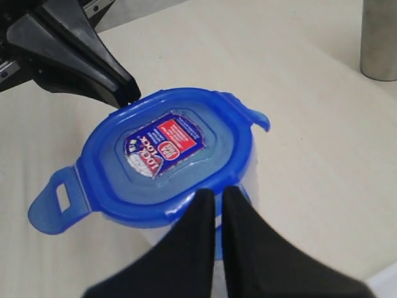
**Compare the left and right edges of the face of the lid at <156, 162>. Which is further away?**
The left edge.

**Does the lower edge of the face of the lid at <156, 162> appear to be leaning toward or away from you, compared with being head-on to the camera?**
Toward me.

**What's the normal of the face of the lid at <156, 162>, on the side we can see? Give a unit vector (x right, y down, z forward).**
[-0.20, -0.61, -0.77]

